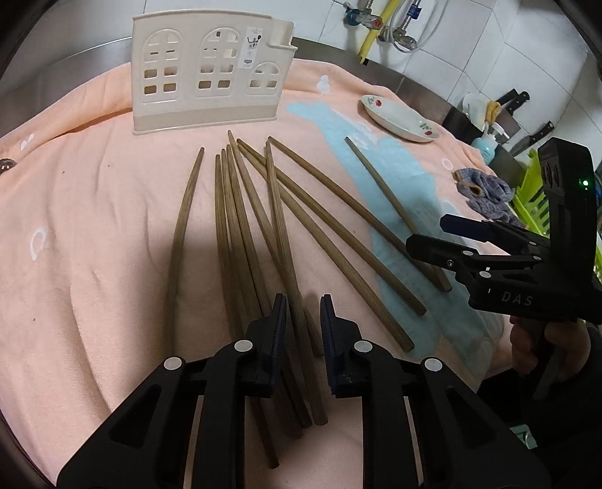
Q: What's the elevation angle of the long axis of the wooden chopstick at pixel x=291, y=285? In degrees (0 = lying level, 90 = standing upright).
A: 1 degree
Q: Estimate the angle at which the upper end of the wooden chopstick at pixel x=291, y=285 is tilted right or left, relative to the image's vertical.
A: 11 degrees left
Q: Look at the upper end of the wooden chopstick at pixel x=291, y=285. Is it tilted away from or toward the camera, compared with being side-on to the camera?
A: away
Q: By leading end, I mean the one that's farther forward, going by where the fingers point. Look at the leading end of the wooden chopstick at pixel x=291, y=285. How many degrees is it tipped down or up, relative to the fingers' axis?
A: 41 degrees up
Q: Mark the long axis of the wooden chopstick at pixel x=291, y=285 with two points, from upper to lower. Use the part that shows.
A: x=266, y=142 and x=322, y=425
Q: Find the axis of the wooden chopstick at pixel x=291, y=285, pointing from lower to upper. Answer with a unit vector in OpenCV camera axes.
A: [-0.19, -0.82, 0.54]
